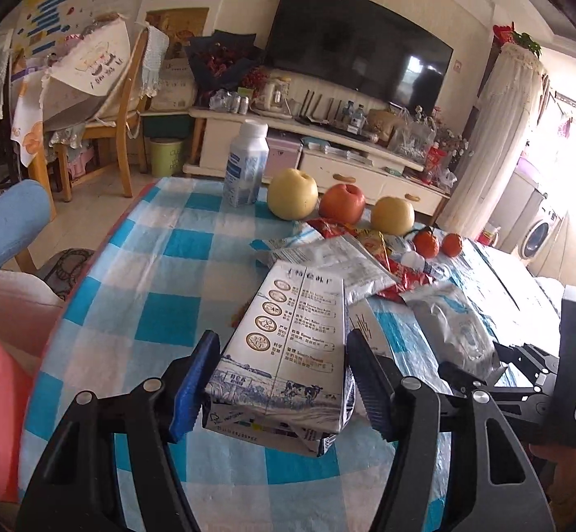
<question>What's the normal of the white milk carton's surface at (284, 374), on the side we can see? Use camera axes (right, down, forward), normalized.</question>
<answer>x=0.21, y=-0.84, z=-0.50</answer>
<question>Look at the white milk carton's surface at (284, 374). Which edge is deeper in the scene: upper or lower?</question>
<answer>the upper edge</answer>
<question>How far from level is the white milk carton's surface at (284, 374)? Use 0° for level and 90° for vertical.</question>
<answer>10°</answer>
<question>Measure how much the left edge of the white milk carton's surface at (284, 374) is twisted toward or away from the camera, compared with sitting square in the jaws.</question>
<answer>toward the camera by 11°</answer>
